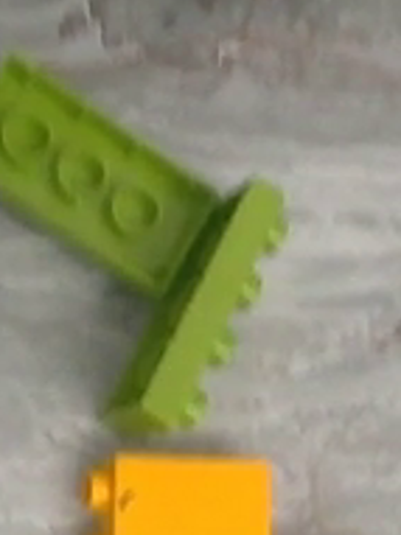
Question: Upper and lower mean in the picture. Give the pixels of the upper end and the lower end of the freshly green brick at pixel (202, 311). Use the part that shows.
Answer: (270, 184) and (134, 439)

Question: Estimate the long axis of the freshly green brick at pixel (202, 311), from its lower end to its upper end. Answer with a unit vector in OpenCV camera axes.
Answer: (0.45, -0.83, 0.33)

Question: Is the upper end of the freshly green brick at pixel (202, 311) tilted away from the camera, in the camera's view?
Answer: yes

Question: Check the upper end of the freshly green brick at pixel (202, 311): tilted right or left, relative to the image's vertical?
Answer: right

